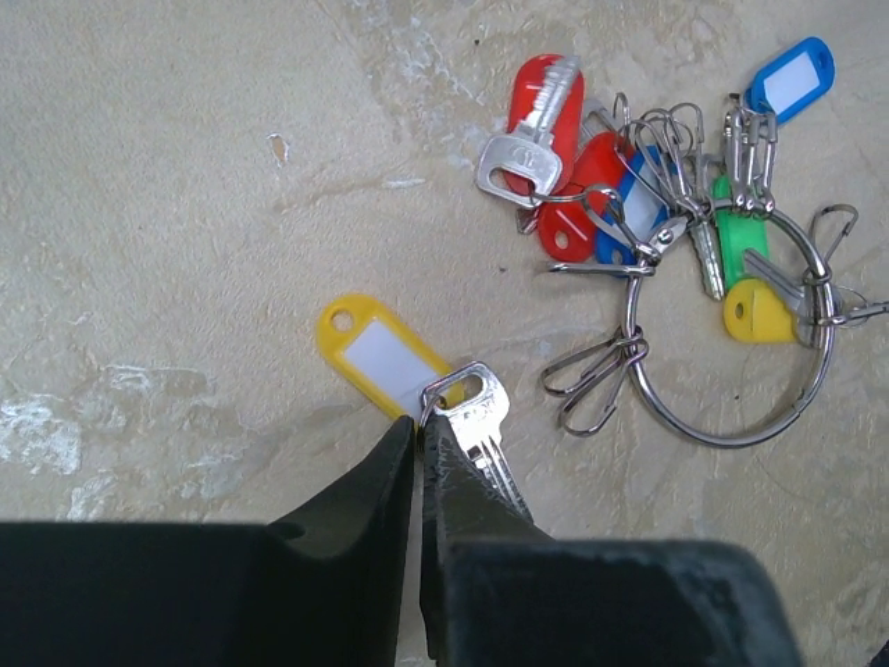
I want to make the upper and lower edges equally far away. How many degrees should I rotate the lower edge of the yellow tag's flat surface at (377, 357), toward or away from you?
turn it away from me by 5°
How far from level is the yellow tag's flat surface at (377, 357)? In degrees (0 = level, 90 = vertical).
2°
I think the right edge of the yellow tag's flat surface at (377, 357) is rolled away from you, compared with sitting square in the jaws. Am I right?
yes
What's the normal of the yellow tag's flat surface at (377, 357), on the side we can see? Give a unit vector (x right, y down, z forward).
[0.24, -0.12, -0.96]
